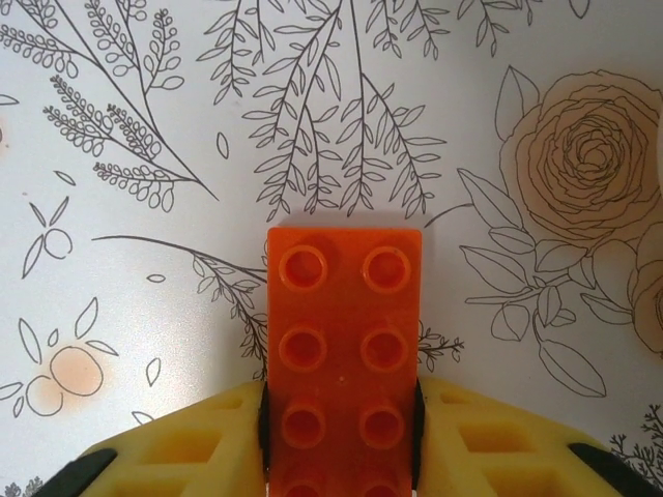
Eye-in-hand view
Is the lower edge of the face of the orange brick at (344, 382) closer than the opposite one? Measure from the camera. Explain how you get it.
Normal (right, down, forward): (-0.01, 0.07, -1.00)
Result: no

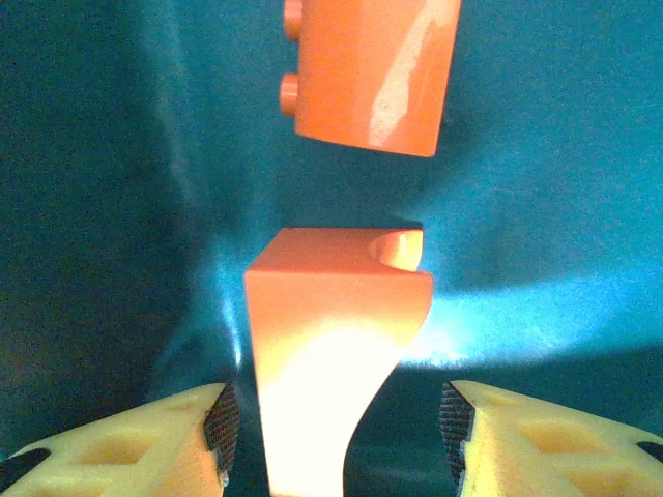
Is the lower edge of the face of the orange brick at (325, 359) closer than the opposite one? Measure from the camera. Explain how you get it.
Normal (right, down, forward): (-0.14, 0.33, -0.93)
Result: no

